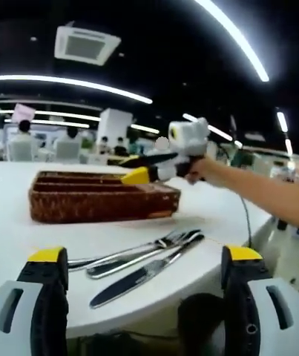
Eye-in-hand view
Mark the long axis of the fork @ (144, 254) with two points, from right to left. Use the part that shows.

(199, 229) and (86, 273)

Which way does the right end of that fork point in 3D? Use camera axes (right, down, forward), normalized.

x=0.74, y=0.00, z=0.68

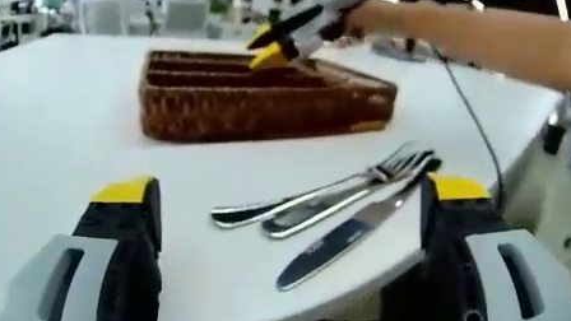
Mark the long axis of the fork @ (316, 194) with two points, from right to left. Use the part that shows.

(415, 154) and (212, 221)

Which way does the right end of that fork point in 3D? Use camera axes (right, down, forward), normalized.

x=0.84, y=-0.18, z=0.50

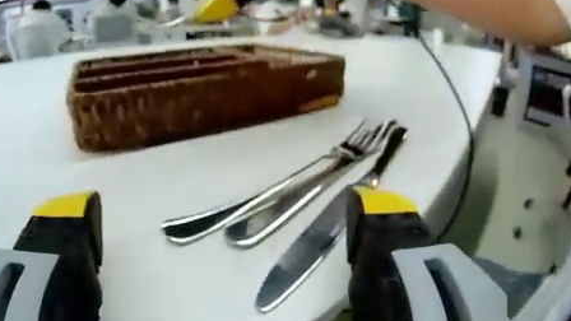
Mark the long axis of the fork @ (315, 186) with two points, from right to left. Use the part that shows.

(393, 119) and (228, 241)

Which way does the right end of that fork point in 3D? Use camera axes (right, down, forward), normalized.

x=0.65, y=-0.35, z=0.67

